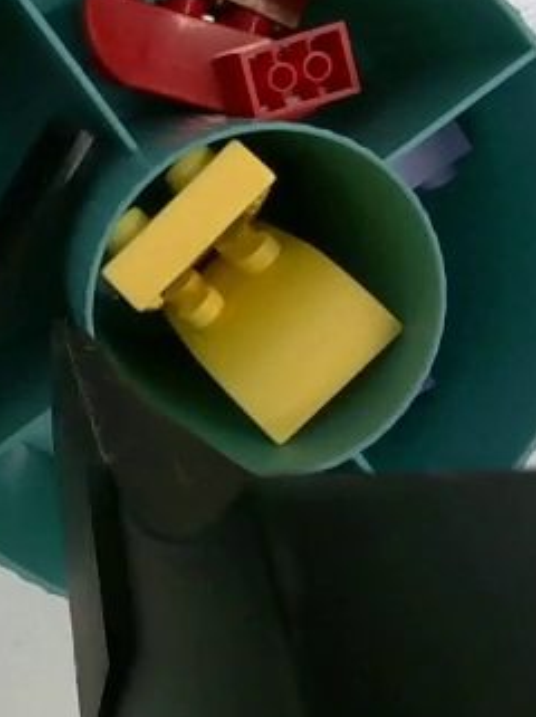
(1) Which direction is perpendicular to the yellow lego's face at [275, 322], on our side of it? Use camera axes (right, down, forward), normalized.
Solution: [-0.20, -0.01, -0.98]
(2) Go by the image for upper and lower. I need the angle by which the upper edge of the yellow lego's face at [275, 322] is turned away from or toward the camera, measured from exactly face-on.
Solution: Away from the camera by 3 deg.
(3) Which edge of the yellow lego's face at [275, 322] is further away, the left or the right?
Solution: The left edge.
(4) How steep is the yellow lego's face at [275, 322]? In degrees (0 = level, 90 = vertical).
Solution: 33 deg.
